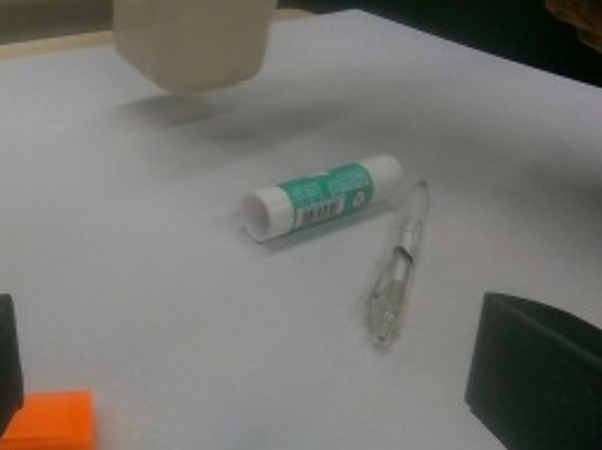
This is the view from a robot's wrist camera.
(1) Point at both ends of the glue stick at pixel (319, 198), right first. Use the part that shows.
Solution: (402, 171) and (243, 223)
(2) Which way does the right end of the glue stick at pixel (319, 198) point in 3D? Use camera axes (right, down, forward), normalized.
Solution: x=0.74, y=-0.26, z=0.62
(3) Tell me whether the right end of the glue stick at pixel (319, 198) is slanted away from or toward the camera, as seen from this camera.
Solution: away
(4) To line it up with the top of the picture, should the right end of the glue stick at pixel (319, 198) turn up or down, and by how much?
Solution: turn it down by 18°
